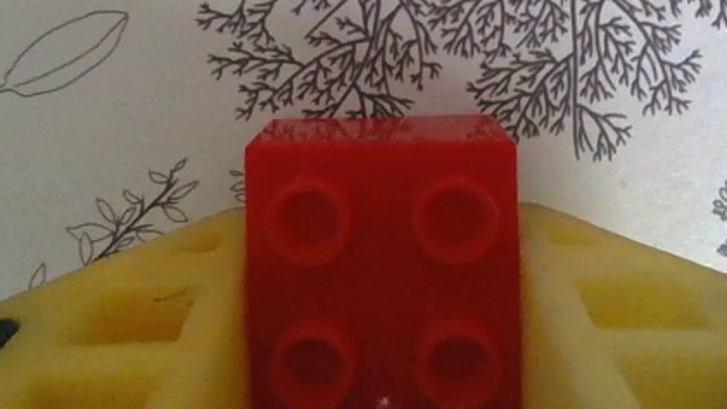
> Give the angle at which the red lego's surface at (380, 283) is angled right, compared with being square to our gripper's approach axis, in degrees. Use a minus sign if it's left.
0
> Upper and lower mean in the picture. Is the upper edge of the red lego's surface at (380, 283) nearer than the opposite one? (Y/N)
Y
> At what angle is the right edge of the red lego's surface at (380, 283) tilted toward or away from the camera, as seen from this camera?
1° toward
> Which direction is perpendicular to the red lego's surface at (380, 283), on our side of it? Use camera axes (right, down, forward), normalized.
(-0.03, 0.28, -0.96)
